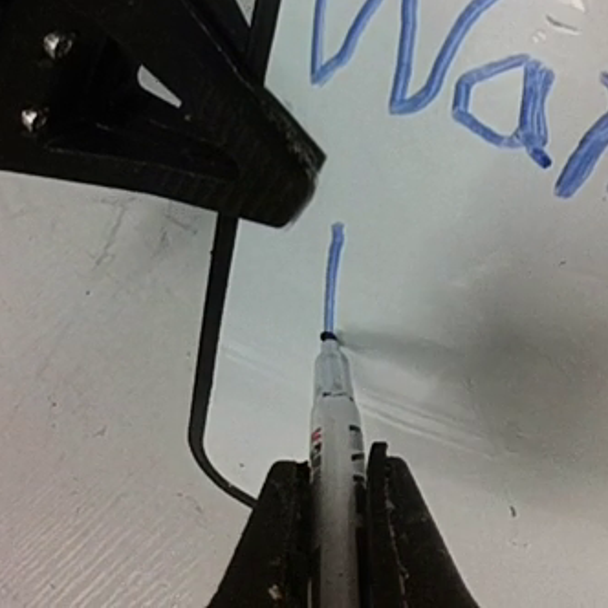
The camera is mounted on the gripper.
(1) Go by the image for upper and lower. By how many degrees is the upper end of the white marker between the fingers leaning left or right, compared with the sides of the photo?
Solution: 1 degree left
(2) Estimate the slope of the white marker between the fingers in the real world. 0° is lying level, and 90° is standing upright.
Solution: 45 degrees
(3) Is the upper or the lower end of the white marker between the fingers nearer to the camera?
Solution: the lower end
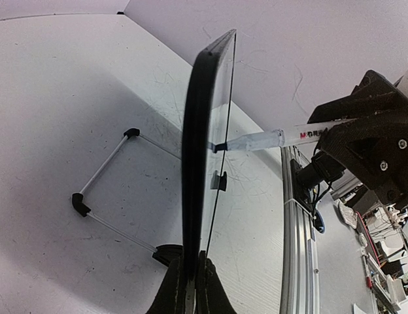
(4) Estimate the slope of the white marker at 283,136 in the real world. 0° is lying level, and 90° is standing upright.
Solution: 46 degrees
